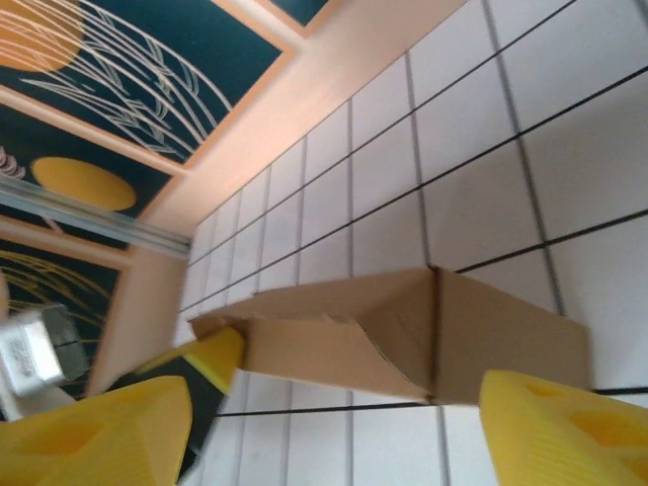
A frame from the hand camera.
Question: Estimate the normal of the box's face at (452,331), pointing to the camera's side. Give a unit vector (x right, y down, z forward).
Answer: (0.60, -0.24, -0.77)

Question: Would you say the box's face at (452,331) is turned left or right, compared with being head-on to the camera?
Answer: Right.

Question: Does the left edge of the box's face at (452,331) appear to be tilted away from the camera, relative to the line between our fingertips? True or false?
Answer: False.

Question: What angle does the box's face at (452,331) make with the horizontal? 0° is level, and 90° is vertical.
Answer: 87 degrees.

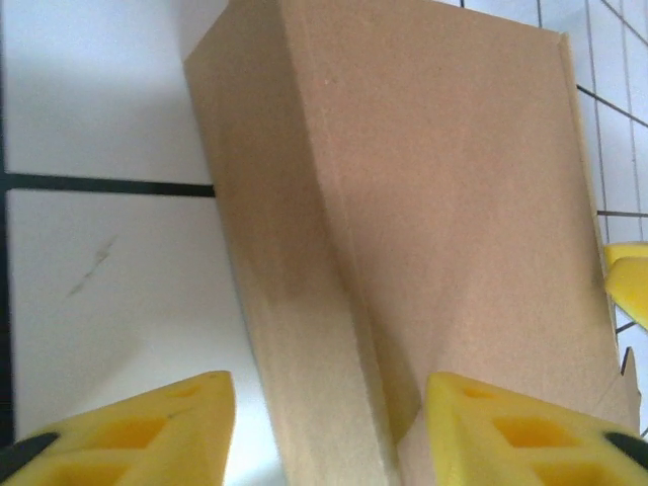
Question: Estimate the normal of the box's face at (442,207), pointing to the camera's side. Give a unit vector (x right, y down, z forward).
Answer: (0.60, -0.08, -0.79)

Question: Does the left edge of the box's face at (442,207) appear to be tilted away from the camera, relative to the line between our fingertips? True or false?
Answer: False.

